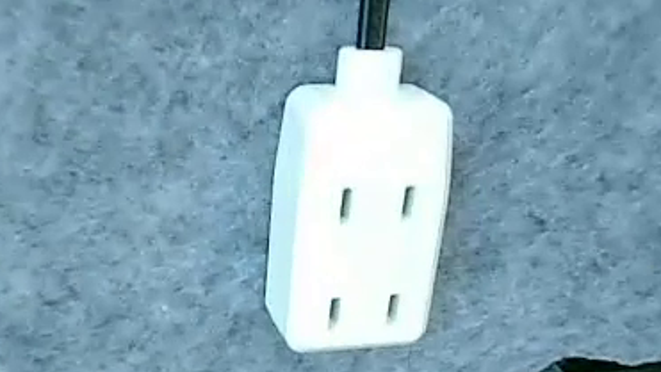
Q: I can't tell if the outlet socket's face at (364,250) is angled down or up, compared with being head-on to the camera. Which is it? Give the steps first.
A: Normal (right, down, forward): [0.25, 0.32, -0.91]
Result: Down.
